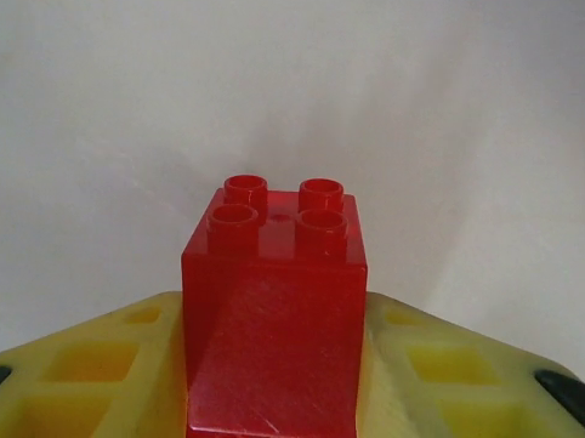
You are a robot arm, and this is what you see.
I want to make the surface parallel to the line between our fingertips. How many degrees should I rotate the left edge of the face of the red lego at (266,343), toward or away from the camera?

turn it 5 degrees toward the camera

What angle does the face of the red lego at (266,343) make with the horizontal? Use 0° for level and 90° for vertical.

2 degrees

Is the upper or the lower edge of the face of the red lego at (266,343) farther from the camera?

lower

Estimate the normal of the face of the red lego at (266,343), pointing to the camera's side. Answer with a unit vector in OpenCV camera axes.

[-0.04, 0.34, -0.94]

